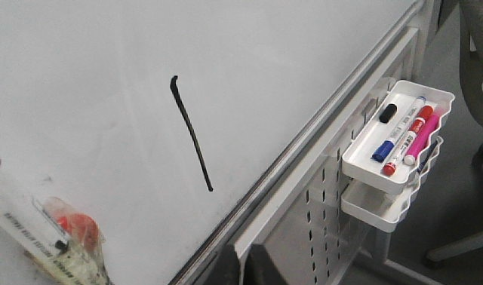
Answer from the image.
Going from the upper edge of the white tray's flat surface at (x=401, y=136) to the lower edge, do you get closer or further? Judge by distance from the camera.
Closer

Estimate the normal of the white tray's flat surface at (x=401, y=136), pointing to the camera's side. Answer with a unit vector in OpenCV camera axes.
[-0.21, -0.73, -0.65]

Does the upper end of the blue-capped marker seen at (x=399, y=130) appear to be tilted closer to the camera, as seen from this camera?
Nope

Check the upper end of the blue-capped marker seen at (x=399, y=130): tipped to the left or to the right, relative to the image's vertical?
To the right

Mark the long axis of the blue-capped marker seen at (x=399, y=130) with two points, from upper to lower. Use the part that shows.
(x=423, y=97) and (x=376, y=161)

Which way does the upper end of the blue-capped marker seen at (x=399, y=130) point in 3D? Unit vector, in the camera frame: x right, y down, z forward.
[0.62, -0.60, 0.50]

